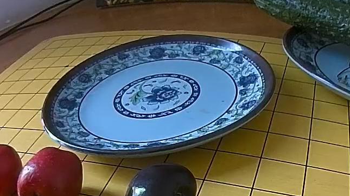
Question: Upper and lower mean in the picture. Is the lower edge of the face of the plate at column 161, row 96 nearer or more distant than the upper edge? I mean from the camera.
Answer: Nearer.

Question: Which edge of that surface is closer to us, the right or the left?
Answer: Right.

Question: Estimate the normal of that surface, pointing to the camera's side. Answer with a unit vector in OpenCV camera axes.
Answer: (-0.11, -0.85, -0.52)

